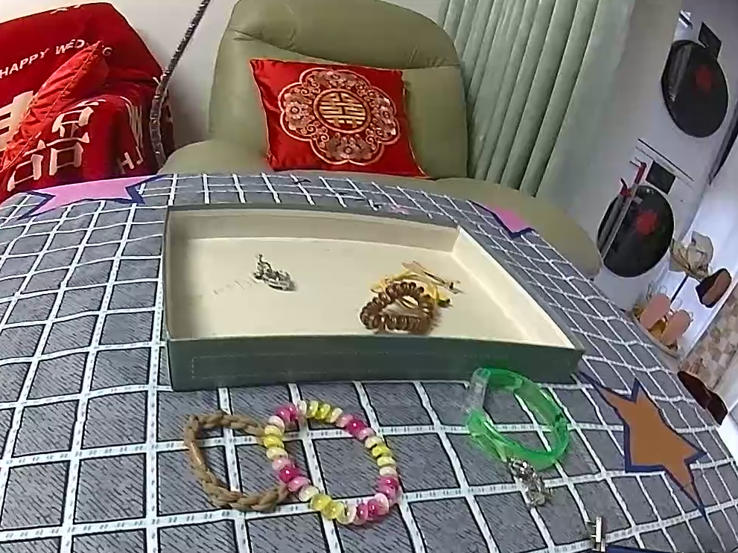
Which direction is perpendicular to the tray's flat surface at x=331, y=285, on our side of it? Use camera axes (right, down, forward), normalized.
x=0.24, y=-0.87, z=-0.43
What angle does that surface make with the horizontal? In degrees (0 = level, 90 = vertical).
0 degrees
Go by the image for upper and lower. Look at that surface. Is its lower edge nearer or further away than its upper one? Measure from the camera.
Nearer
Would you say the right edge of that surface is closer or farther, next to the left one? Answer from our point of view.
Farther
